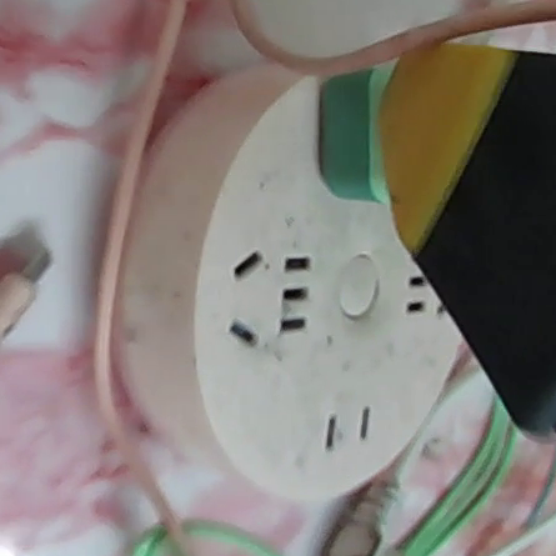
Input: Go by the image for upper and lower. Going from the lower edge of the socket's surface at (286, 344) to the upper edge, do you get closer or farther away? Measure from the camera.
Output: closer
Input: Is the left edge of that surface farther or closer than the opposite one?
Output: closer
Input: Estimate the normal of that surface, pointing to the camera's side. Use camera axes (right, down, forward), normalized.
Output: [0.69, 0.17, -0.71]
